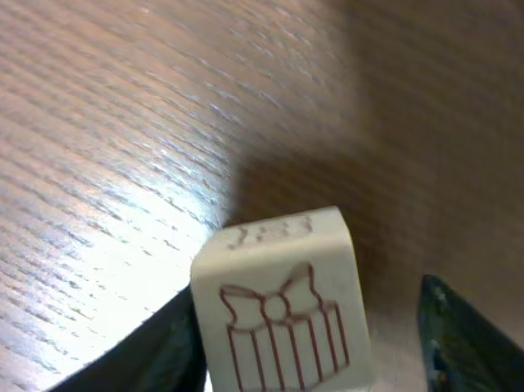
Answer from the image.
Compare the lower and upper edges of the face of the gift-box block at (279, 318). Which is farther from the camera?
lower
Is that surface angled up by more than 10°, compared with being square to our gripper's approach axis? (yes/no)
yes
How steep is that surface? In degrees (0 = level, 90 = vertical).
3°
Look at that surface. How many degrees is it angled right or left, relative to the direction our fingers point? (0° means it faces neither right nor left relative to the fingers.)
right by 5°
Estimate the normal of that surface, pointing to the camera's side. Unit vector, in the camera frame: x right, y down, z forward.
[-0.04, 0.14, -0.99]
